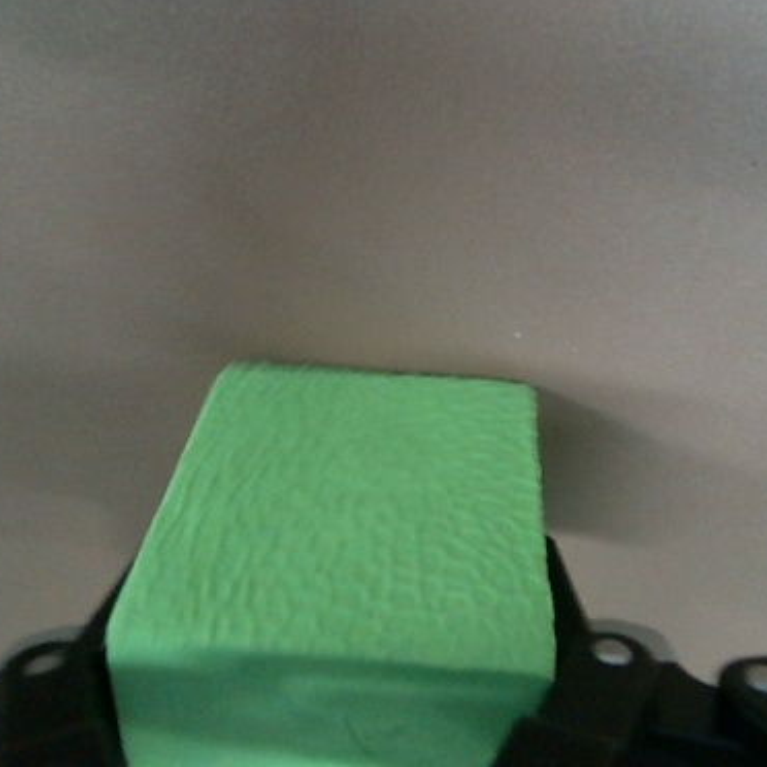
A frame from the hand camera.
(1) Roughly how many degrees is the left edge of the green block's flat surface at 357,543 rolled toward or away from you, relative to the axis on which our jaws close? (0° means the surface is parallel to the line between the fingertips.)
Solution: 2° toward me
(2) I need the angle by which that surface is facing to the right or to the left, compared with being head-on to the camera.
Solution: 1° to the left
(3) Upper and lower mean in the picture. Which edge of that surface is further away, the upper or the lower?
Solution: The upper edge
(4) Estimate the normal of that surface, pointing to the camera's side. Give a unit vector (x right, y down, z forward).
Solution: x=0.00, y=-0.75, z=-0.66
